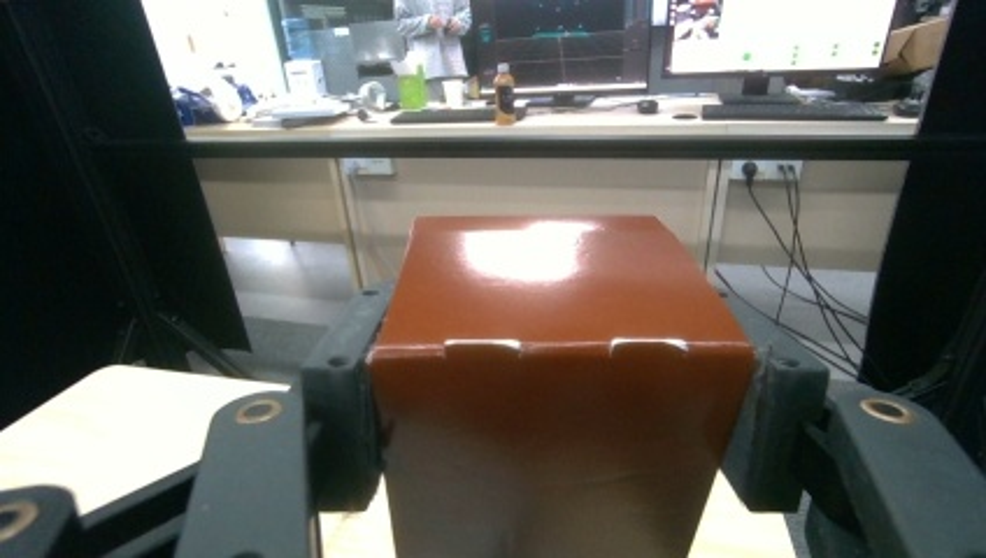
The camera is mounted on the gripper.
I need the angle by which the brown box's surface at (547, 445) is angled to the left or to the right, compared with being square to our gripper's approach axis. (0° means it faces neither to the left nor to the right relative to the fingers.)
1 degree to the right

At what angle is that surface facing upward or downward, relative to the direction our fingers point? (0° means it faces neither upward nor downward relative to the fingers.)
10 degrees downward

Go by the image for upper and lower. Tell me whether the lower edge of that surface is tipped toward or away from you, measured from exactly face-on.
Away from me

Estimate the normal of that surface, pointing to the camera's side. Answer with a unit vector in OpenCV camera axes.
[0.02, 0.47, -0.88]

